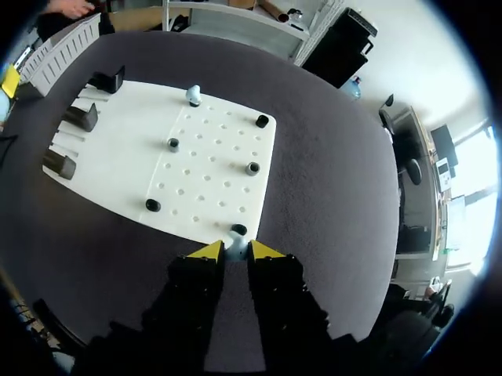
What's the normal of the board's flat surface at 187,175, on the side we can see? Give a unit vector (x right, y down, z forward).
(0.32, -0.19, -0.93)
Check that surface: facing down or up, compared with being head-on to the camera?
Up
